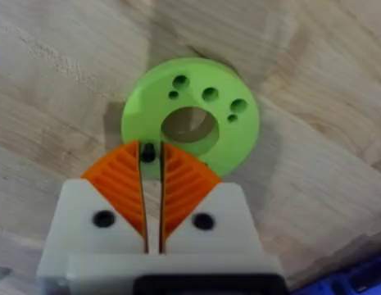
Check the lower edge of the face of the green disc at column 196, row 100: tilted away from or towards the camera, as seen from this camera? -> Away.
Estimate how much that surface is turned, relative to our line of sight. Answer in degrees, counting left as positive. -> -6
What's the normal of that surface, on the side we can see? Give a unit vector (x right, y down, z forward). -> x=0.08, y=0.52, z=-0.85
